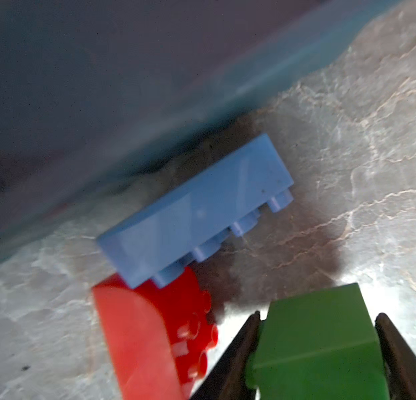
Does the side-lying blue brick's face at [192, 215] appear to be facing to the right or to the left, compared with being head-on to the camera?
Left
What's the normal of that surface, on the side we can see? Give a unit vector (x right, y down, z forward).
x=-0.27, y=0.14, z=-0.95
